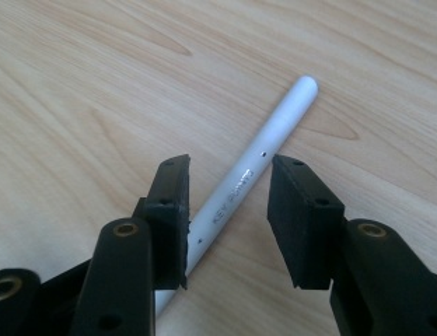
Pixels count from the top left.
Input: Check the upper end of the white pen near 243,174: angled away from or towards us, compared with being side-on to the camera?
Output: away
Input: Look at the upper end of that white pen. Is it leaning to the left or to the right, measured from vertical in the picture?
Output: right
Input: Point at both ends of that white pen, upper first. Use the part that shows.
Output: 312,78 and 176,266
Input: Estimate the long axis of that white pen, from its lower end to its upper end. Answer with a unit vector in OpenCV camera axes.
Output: (0.58, -0.78, 0.25)
